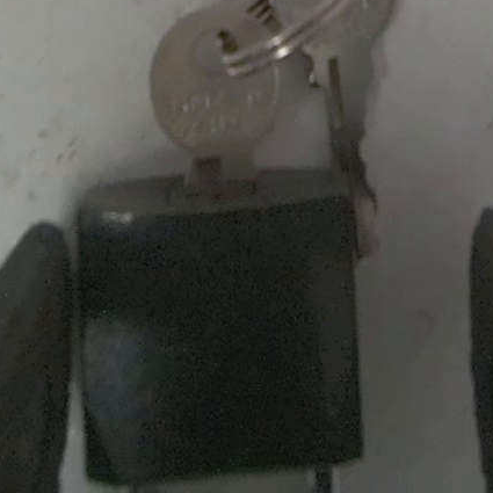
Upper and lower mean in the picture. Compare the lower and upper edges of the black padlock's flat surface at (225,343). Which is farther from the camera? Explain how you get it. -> Normal (right, down, forward): [0.11, 0.36, -0.93]
Result: lower
